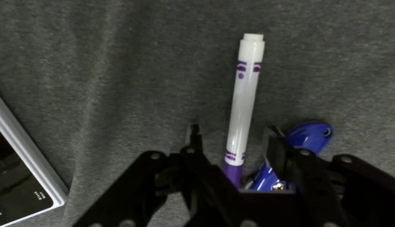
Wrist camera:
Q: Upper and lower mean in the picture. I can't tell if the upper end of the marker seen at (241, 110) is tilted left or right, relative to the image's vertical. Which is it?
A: right
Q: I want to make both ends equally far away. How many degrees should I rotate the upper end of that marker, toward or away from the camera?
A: turn it 19° away from the camera
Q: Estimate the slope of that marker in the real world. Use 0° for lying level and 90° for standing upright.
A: 0°
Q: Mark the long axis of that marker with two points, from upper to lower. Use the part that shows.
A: (253, 33) and (230, 185)
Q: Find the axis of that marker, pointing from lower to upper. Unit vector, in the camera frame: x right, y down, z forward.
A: x=0.08, y=-0.94, z=-0.33
